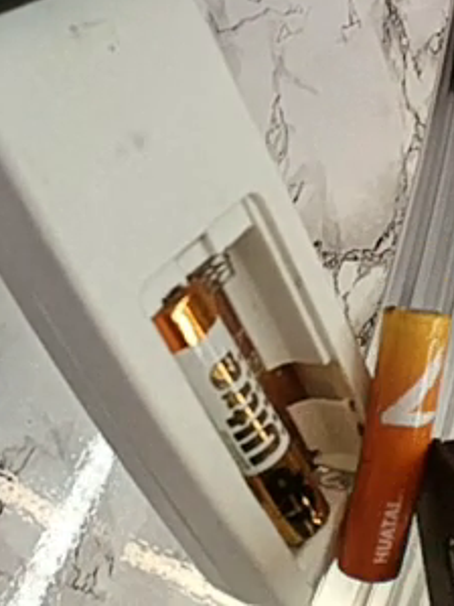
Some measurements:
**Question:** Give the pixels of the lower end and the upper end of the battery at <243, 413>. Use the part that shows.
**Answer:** <314, 536> and <173, 289>

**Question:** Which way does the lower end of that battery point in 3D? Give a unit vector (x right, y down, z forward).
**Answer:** x=0.43, y=0.81, z=0.40

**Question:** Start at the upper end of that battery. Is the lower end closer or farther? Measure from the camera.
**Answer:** Farther.

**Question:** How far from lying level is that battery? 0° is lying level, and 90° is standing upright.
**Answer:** 14°.

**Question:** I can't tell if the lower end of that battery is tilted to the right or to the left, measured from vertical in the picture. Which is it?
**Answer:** To the right.

